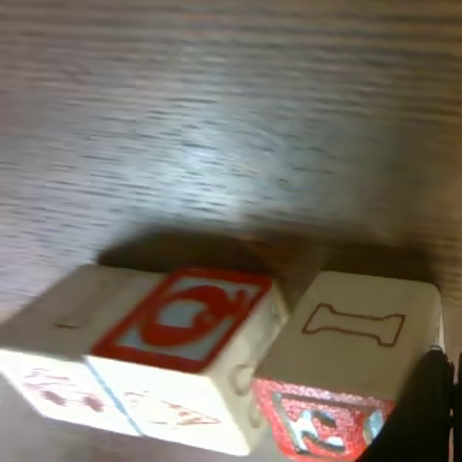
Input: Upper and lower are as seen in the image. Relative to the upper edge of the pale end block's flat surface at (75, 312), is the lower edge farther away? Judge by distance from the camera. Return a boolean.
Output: False
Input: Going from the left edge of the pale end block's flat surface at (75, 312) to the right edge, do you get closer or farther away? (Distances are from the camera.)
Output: Closer.
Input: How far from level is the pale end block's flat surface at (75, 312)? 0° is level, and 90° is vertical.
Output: 89 degrees.
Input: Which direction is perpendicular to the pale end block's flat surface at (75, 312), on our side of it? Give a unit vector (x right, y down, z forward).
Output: [-0.30, -0.80, -0.52]
